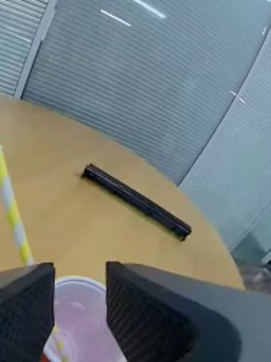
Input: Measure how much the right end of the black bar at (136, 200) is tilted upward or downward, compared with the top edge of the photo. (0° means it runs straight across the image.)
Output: down by 32 degrees
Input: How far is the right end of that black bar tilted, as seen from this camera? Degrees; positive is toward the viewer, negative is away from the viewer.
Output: -5
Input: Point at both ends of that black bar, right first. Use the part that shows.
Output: (190, 233) and (85, 167)
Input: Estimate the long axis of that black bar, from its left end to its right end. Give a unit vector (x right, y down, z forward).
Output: [0.85, 0.53, 0.04]
